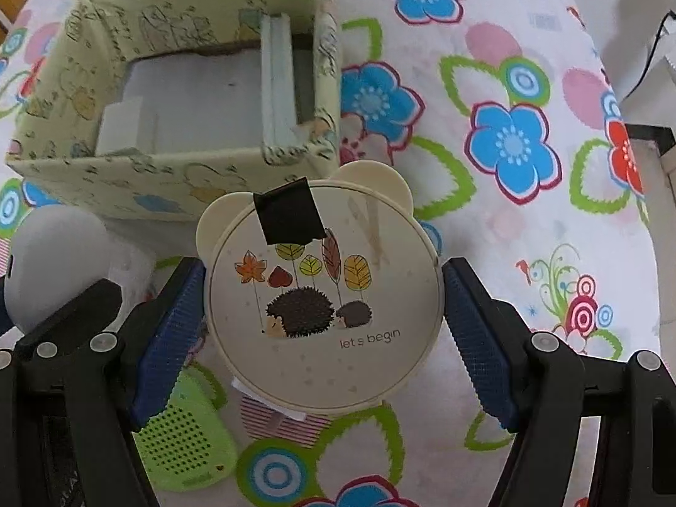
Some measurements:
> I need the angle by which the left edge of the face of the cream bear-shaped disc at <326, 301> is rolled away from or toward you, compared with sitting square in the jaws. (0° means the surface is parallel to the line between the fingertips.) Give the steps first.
Normal (right, down, forward): x=0.02, y=-0.01, z=-1.00
Line between the fingertips: x=1.00, y=0.00, z=0.04
Result: 1 degree away
